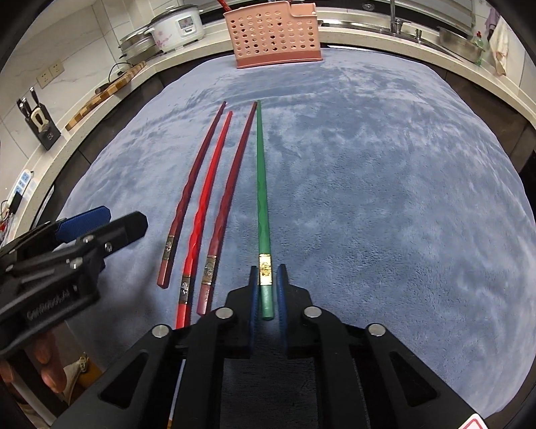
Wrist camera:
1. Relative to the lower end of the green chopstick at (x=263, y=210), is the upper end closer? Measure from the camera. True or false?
false
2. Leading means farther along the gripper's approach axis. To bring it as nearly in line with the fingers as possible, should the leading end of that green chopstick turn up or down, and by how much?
turn it 43 deg down
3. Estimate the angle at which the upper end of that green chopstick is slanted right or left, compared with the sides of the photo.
3 deg left
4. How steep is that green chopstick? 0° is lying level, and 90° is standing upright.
1 deg
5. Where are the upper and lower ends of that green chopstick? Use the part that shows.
(x=258, y=100) and (x=268, y=319)
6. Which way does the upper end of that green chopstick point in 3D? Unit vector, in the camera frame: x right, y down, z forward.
[-0.05, -0.83, 0.56]
